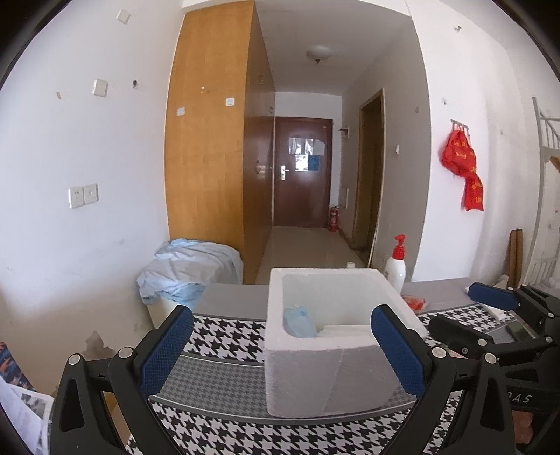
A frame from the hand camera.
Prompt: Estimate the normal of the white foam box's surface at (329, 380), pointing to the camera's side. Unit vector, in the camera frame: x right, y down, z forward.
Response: [-0.01, 0.26, -0.97]

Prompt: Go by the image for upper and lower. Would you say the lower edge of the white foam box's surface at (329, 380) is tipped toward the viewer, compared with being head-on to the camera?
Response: No

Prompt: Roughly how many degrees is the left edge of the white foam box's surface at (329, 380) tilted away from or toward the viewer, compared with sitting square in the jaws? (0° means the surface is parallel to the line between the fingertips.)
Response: 0 degrees

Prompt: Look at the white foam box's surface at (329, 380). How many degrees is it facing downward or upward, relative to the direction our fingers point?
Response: 4 degrees down

